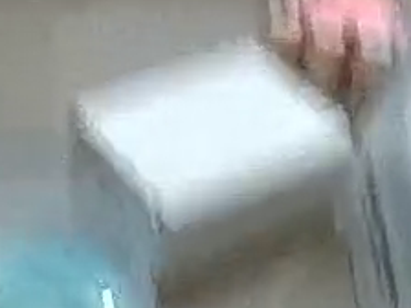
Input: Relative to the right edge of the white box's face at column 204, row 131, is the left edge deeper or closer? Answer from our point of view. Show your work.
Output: Normal (right, down, forward): x=0.12, y=-0.76, z=-0.64
Result: Closer
